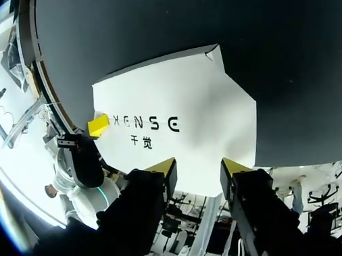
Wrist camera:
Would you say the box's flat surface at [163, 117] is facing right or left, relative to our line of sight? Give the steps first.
Normal (right, down, forward): [-0.55, 0.32, -0.77]
Result: Left.
